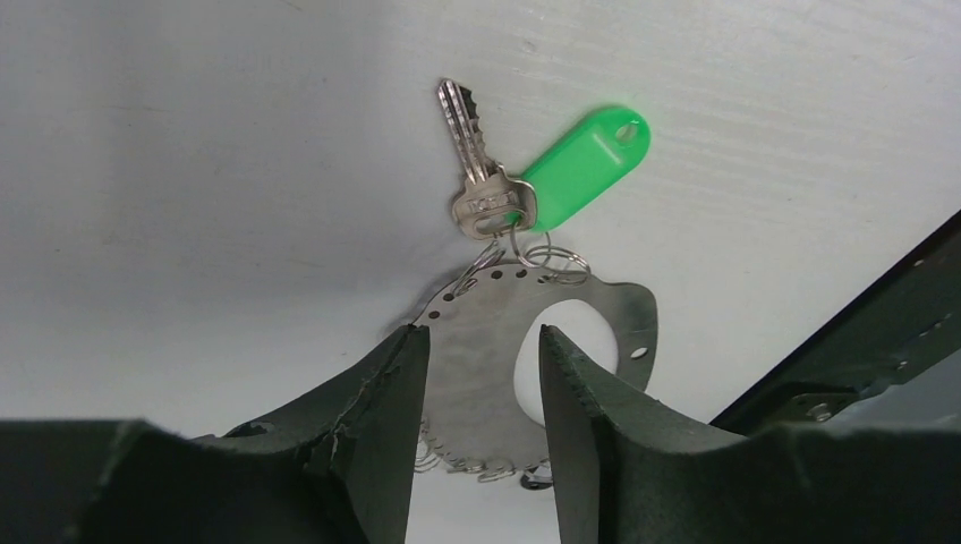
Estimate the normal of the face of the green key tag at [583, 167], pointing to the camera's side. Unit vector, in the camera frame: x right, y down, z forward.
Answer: x=0.14, y=0.71, z=-0.69
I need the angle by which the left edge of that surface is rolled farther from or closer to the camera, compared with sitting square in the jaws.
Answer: 9° closer.
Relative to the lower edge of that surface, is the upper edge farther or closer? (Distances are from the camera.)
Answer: Closer.
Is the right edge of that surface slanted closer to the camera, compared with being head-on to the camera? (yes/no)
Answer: No.
